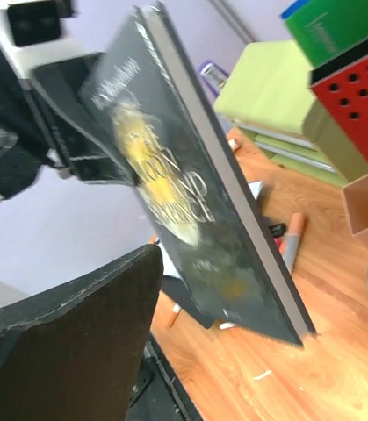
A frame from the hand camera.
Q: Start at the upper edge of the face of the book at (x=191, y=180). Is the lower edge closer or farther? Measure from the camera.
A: Farther
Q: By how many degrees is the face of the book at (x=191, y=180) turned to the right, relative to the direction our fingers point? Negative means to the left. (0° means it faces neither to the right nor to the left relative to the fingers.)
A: -43
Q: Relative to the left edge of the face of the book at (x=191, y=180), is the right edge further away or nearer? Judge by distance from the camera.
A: Nearer
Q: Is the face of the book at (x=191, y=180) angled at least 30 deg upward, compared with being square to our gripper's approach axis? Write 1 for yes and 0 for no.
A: 0
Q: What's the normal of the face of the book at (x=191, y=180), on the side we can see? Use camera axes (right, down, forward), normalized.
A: [-0.80, 0.45, -0.40]
